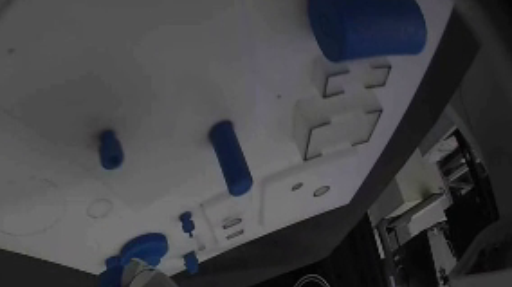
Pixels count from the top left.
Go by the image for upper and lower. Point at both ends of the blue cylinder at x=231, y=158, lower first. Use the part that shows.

x=243, y=193 and x=217, y=123

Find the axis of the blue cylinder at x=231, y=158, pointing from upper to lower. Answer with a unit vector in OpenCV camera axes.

(0.38, 0.79, -0.47)

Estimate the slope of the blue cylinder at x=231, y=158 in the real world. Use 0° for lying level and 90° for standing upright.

88°

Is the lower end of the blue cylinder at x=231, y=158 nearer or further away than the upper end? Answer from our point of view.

Nearer

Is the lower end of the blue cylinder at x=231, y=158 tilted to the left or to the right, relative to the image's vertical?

To the right

